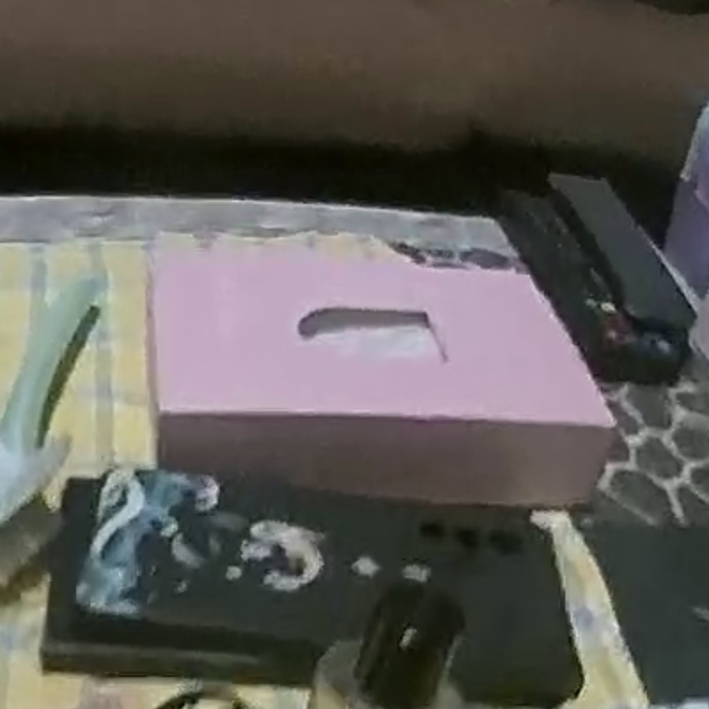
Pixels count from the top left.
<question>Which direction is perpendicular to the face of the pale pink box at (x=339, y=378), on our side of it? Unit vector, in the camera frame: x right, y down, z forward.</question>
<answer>x=0.15, y=-0.84, z=-0.52</answer>
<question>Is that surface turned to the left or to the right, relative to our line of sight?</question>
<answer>right</answer>
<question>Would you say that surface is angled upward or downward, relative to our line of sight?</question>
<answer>up</answer>
